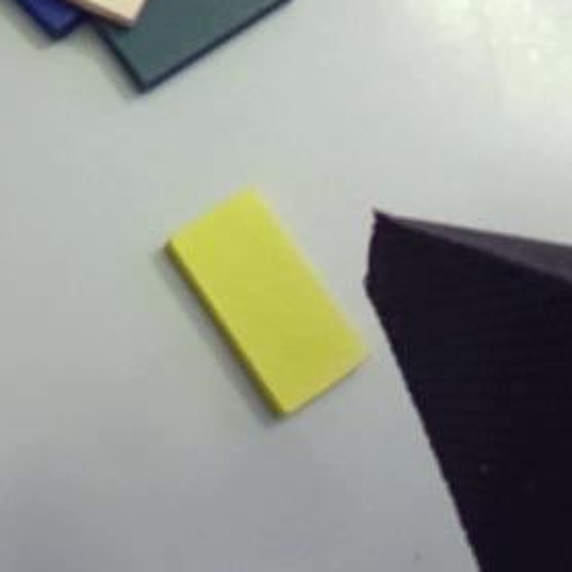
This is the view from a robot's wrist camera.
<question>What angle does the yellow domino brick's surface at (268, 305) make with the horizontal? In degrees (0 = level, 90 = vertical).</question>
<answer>1 deg</answer>
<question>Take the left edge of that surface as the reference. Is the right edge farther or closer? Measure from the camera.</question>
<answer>Farther</answer>
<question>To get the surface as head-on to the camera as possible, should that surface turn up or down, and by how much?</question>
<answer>Turn it down by 8 deg</answer>
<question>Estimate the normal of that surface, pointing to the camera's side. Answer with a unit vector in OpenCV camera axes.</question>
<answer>(0.19, -0.16, -0.97)</answer>
